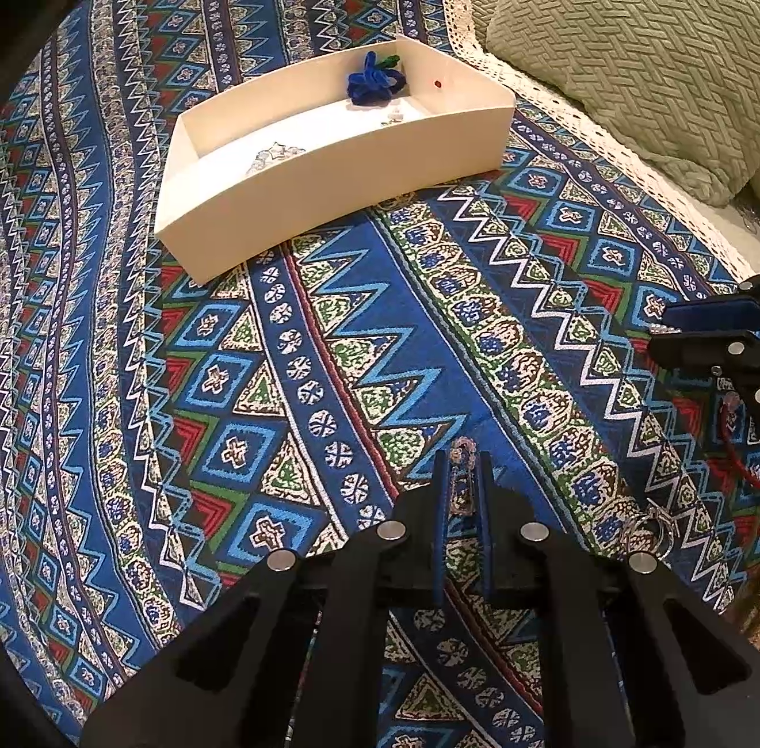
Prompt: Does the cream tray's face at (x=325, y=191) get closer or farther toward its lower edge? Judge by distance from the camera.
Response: Farther.

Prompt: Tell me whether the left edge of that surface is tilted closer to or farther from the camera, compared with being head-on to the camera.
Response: Closer.

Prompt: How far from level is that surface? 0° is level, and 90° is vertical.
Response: 89 degrees.

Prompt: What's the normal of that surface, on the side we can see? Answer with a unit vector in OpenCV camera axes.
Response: x=0.42, y=0.82, z=-0.39

